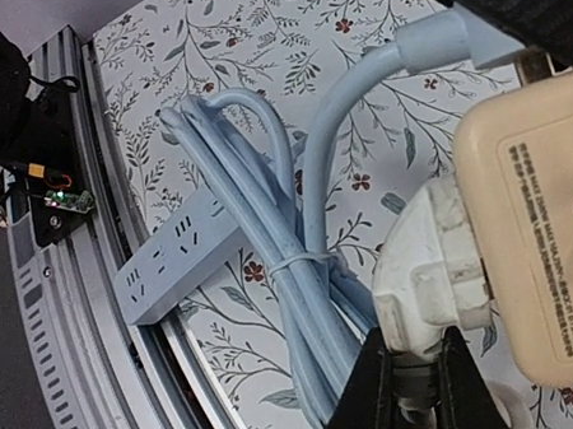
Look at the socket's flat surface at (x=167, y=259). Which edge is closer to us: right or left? Right
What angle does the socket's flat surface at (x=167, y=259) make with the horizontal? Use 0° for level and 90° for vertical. 20 degrees
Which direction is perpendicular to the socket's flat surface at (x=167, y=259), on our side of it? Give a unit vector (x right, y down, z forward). x=-0.53, y=-0.10, z=-0.84
